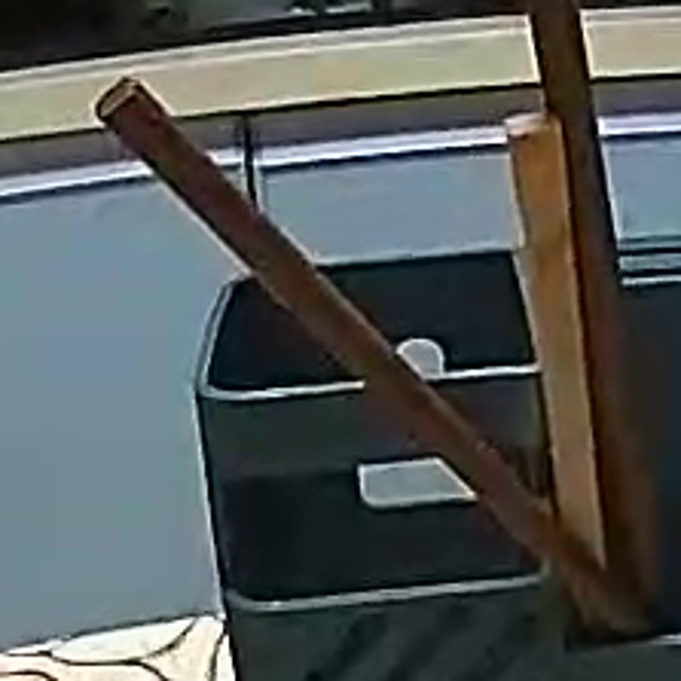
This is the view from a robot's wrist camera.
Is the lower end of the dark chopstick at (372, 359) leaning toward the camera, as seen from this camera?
nope
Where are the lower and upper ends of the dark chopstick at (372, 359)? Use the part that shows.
(637, 630) and (107, 90)
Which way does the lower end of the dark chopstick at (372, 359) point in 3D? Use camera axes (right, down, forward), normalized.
(0.61, 0.61, 0.50)
